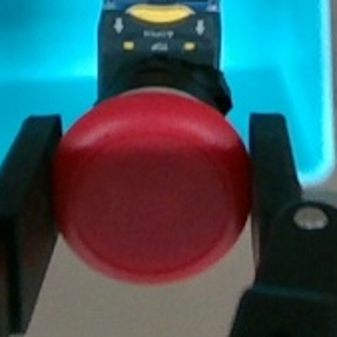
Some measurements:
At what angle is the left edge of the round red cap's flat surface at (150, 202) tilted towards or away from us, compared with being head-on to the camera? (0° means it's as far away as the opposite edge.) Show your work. Normal (right, down, forward): x=-0.02, y=0.52, z=-0.85
Result: 3° away
